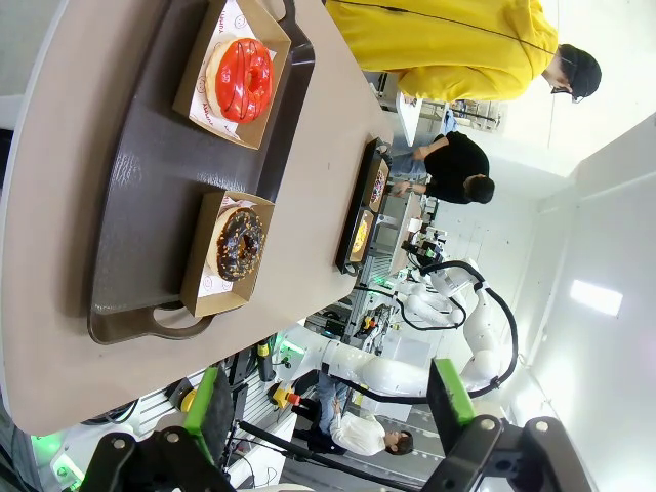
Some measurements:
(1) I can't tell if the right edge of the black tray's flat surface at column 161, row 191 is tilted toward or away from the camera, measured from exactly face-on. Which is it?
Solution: Away from the camera.
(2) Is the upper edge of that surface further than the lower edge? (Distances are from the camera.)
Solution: No.
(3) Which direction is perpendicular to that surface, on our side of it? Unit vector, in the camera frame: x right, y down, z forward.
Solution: [0.91, 0.27, -0.31]
